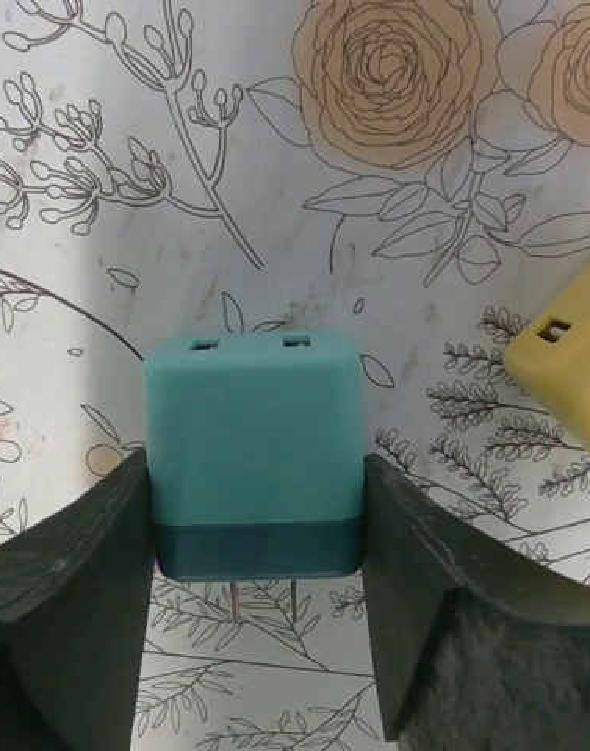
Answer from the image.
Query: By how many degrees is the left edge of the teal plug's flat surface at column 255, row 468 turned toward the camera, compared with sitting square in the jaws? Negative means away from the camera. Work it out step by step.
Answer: Normal (right, down, forward): x=0.03, y=0.22, z=-0.97
Line between the fingertips: x=1.00, y=-0.01, z=0.04
Result: -1
